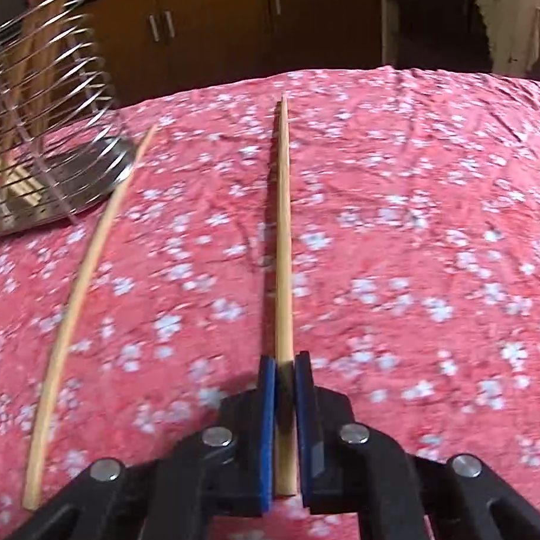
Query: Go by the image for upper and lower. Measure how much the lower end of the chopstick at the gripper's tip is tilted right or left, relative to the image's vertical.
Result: 0°
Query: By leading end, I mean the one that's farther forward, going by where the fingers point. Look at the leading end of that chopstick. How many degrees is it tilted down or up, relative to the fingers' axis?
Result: 37° up
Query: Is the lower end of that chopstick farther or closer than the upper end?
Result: Closer
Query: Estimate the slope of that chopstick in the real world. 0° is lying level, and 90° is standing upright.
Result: 0°
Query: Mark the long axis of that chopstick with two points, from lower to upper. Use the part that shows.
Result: column 285, row 496 and column 282, row 94
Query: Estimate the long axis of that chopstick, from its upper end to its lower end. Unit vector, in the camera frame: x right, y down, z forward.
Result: x=-0.02, y=0.78, z=-0.63
